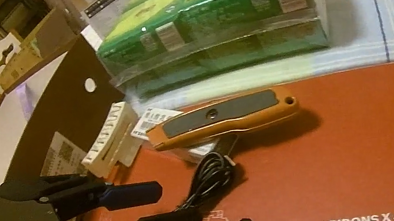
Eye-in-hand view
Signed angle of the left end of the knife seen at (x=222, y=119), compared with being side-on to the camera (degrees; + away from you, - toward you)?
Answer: 20
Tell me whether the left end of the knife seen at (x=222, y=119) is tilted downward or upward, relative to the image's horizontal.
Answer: downward
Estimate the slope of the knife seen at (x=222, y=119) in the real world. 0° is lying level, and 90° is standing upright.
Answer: 4°
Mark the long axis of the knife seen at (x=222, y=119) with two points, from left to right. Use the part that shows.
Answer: (x=148, y=142) and (x=297, y=99)
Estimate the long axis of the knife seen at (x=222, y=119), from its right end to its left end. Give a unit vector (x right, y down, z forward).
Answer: x=-0.88, y=0.26, z=0.39
